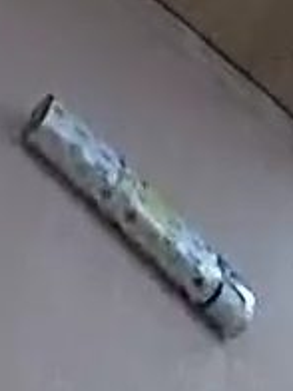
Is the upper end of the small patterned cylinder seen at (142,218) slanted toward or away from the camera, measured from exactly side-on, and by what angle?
12 degrees toward the camera.

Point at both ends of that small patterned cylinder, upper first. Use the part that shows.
(33,113) and (246,329)

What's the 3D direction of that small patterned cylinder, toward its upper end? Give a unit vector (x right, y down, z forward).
[-0.70, -0.69, -0.19]

